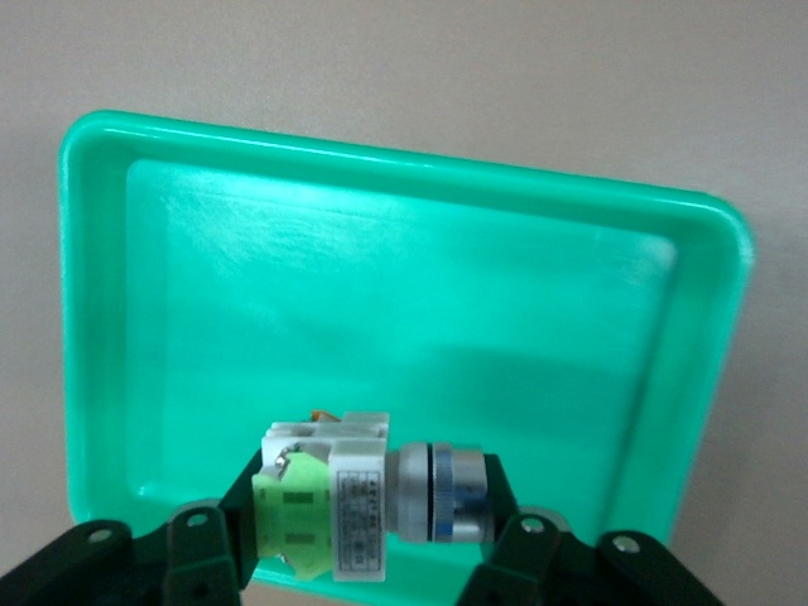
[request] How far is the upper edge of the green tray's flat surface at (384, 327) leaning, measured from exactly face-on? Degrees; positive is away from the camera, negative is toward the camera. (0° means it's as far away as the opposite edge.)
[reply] -15
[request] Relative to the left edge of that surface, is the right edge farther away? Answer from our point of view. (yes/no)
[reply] No
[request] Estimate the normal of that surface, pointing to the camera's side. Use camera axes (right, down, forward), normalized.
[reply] (-0.12, 0.21, -0.97)
